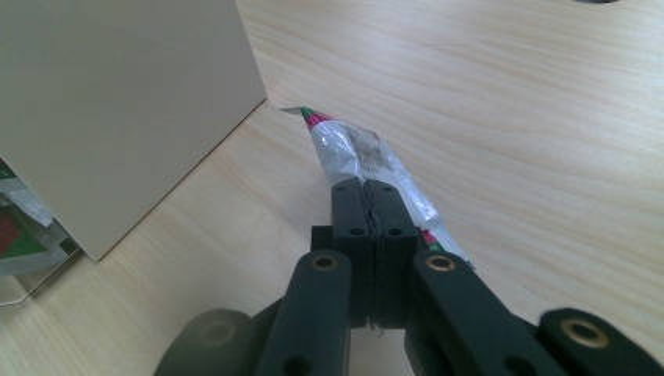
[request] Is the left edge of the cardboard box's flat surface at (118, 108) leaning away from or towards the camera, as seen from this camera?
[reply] towards
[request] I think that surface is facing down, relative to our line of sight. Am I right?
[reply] yes
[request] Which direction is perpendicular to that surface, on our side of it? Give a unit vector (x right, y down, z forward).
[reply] (0.82, 0.44, -0.38)
